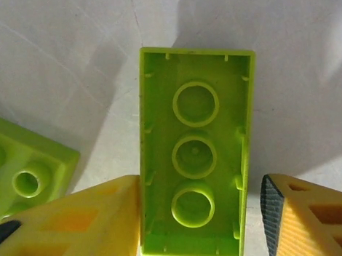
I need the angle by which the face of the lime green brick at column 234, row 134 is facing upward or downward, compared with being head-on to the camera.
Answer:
Downward by 17°
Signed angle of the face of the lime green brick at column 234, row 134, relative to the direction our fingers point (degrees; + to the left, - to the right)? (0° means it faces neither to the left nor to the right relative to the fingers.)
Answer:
0
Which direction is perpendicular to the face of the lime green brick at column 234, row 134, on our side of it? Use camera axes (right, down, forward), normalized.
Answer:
(-0.10, 0.28, -0.96)
